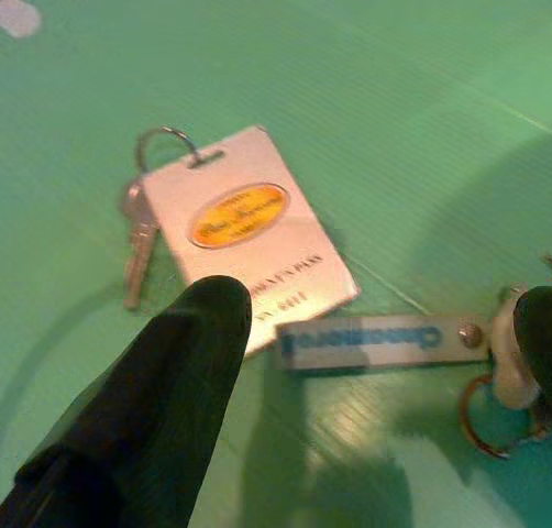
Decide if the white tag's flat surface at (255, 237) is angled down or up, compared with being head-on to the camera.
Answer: up
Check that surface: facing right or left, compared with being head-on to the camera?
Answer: left
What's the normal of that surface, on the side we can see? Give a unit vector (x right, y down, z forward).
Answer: [-0.21, -0.39, -0.90]
